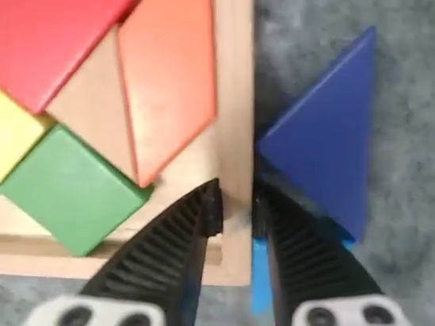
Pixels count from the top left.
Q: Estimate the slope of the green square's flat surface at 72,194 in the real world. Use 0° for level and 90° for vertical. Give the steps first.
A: Normal (right, down, forward): x=-0.14, y=0.43, z=-0.89
Up: x=-0.12, y=0.45, z=-0.89
Result: 1°
